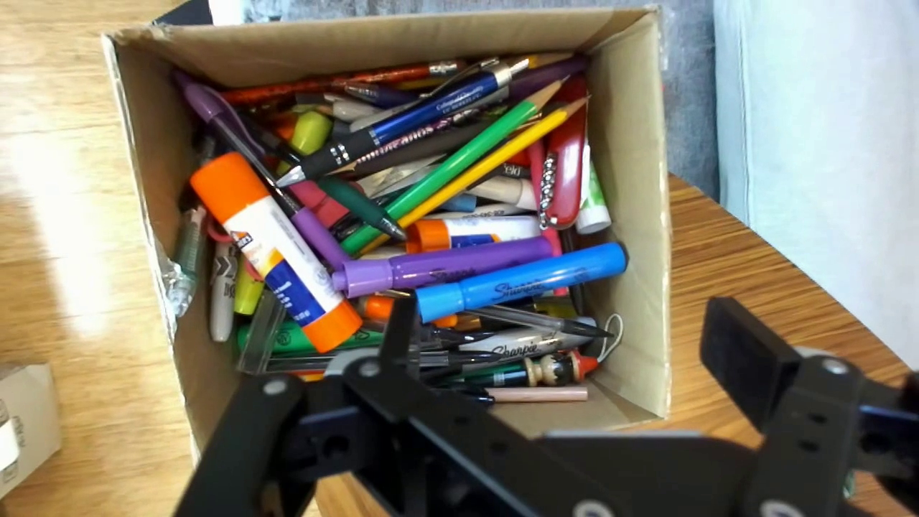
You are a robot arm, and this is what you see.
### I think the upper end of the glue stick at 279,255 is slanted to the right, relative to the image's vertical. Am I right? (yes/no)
no

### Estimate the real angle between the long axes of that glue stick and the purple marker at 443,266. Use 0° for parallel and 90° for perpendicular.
65°

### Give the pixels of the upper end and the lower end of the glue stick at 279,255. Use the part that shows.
211,161 and 342,342

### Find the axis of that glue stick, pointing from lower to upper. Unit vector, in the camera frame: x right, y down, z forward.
x=-0.53, y=-0.83, z=-0.19

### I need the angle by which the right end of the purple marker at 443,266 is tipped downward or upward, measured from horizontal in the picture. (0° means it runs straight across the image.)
10° upward

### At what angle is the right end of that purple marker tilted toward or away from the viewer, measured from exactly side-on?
21° away from the viewer

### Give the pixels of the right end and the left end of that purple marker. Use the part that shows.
551,247 and 333,285

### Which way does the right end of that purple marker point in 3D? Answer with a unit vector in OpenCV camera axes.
x=0.91, y=-0.15, z=0.38

